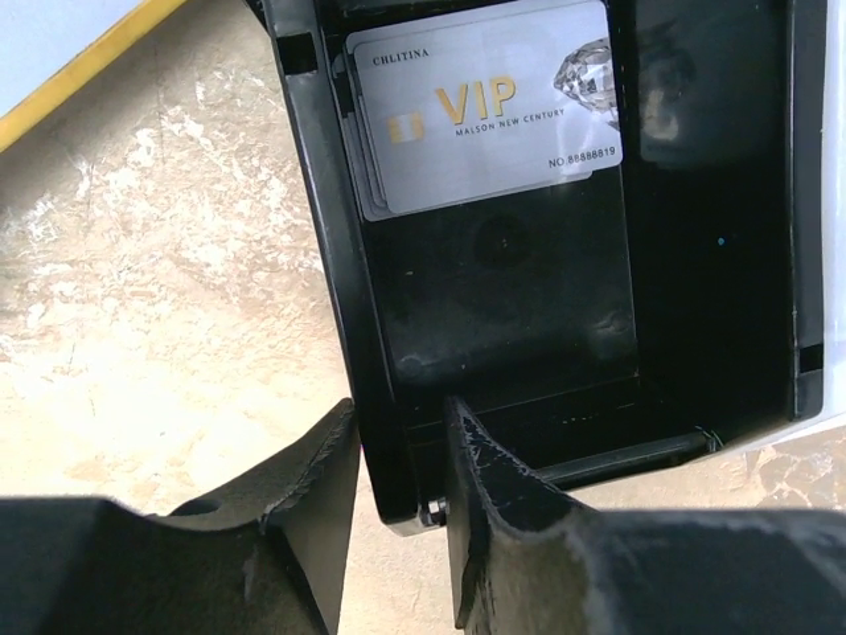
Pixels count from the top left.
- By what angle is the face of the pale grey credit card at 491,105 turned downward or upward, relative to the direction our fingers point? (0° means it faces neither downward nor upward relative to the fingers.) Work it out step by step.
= Normal (right, down, forward): (0.15, 0.23, -0.96)
Fingers: (0.00, -0.73, 0.68)
Result: up by 34 deg
